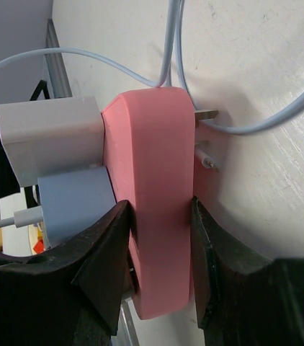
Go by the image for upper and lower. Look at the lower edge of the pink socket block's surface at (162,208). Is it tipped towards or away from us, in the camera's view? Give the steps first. Normal (right, down, forward): x=0.28, y=0.43, z=-0.86
Result: away
